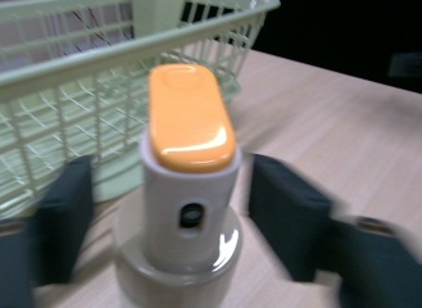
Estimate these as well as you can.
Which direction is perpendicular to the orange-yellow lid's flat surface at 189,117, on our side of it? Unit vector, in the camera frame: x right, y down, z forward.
(0.14, -0.70, -0.71)
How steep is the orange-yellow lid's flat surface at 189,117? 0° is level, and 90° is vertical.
9 deg
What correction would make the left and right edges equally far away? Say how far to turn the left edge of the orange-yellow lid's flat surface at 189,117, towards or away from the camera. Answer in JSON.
{"turn": "away", "degrees": 7}
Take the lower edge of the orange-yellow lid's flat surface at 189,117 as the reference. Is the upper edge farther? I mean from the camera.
yes
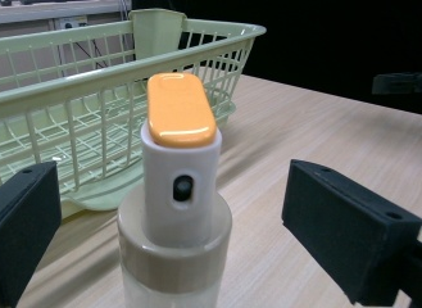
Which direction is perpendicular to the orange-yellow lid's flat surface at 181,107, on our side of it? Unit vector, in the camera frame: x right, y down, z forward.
(0.12, -0.78, -0.61)
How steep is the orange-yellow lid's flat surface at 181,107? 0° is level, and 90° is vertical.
7 deg
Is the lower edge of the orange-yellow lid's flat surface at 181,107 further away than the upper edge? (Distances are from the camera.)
no
